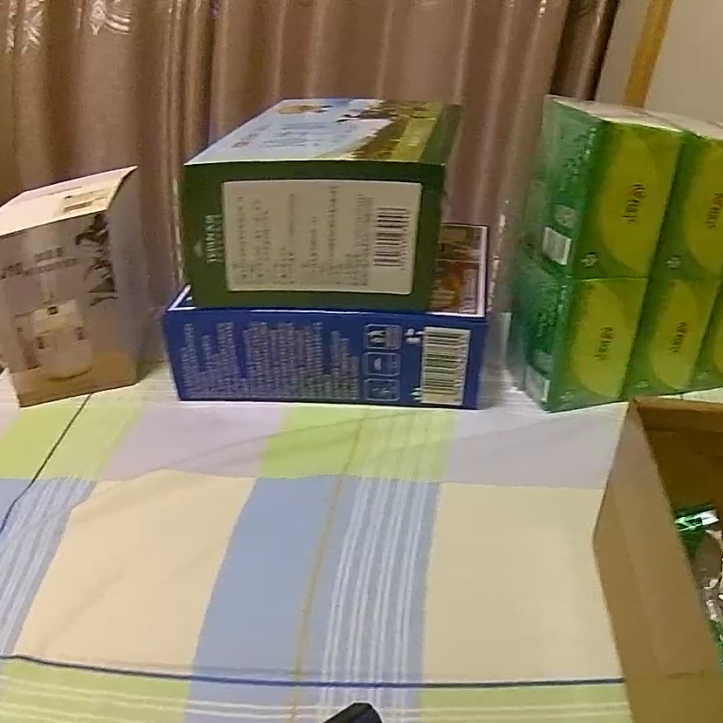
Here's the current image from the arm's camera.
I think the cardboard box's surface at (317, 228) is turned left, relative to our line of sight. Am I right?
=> yes
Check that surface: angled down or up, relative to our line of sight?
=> down
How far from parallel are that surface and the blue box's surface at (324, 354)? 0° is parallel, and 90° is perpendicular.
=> 1 degree
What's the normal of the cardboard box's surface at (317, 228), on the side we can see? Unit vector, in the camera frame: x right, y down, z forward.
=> (-0.14, 0.53, -0.84)
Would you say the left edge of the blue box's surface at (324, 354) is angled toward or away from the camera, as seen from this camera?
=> away from the camera
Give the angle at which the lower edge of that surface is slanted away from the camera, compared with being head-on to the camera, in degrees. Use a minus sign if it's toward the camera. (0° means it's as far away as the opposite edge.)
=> 31
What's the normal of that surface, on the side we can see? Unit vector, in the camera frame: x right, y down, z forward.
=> (-0.13, 0.52, -0.85)
